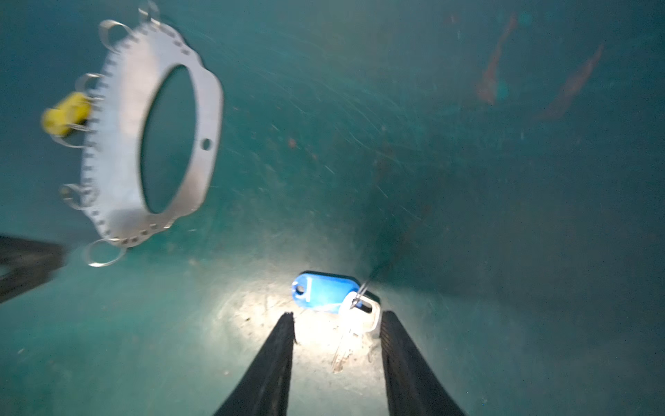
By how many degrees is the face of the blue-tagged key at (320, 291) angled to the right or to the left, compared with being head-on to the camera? 14 deg to the left
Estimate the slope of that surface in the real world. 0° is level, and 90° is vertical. 2 deg
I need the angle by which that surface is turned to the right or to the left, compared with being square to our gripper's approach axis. 12 deg to the left
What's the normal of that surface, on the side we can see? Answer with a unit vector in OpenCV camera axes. (-0.18, 0.03, -0.98)
